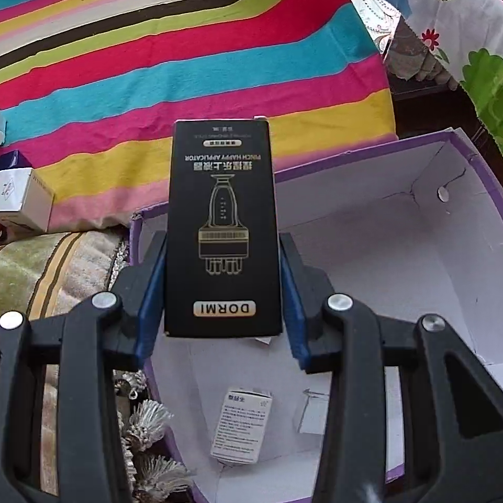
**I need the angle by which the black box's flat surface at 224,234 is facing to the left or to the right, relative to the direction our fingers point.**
4 degrees to the left

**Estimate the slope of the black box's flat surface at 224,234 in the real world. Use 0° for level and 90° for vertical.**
7 degrees

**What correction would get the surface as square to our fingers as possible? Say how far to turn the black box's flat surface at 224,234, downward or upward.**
turn it 43 degrees downward

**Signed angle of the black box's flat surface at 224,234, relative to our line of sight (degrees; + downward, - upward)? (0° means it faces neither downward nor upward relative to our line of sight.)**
-14

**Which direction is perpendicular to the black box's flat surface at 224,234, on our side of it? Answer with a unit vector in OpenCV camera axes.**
x=0.03, y=-0.19, z=-0.98

